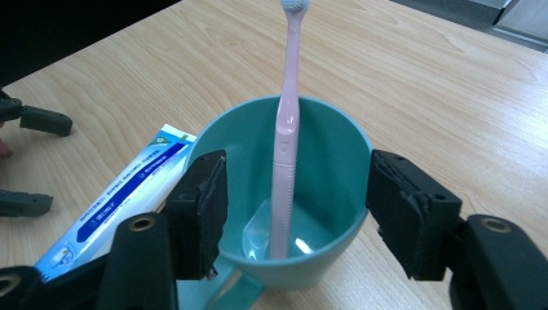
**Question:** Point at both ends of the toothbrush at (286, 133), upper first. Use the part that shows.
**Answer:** (296, 0) and (277, 259)

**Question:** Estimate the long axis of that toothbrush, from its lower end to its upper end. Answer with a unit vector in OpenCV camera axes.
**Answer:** (0.06, -0.97, -0.24)

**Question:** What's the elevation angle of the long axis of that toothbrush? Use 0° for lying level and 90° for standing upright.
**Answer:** 48 degrees

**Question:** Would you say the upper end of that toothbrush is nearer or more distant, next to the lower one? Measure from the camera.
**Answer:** nearer

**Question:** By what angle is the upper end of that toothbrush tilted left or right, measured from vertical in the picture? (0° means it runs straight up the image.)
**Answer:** 4 degrees right

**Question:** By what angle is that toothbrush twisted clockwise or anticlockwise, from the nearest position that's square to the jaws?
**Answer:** 3 degrees clockwise

